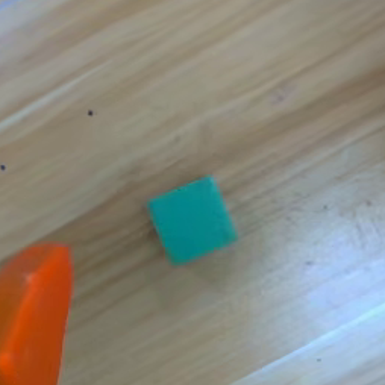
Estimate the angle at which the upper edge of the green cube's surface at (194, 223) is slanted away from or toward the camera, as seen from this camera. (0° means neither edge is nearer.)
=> 0 degrees
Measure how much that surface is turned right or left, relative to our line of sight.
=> Left by 4 degrees
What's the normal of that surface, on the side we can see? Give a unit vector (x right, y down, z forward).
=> [-0.08, -0.06, -1.00]
